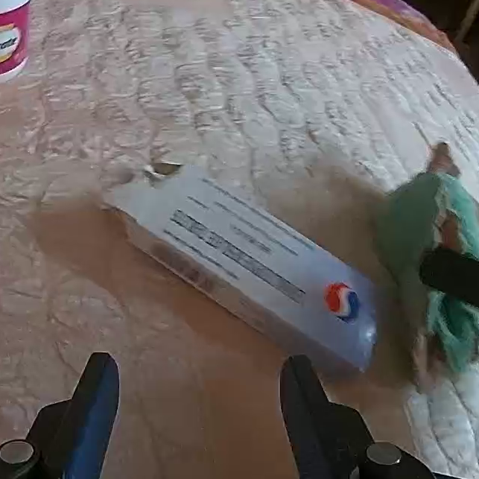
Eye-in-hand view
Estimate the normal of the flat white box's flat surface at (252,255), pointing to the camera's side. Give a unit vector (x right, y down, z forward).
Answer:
x=0.38, y=-0.52, z=-0.76
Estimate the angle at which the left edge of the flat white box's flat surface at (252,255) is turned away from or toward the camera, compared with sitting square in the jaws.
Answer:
Toward by 17°.
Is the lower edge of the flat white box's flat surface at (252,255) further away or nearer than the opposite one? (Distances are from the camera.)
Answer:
Nearer.
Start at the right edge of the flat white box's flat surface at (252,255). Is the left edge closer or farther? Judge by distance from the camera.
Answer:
Closer.
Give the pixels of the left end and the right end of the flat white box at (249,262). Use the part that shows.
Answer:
(119,173) and (378,353)
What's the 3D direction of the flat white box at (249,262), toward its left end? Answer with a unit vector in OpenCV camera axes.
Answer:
x=-0.82, y=-0.57, z=-0.03
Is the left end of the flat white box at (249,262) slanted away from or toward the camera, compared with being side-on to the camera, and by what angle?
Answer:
Toward by 5°.
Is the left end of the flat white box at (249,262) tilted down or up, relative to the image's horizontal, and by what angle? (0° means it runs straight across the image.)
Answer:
Up by 35°.
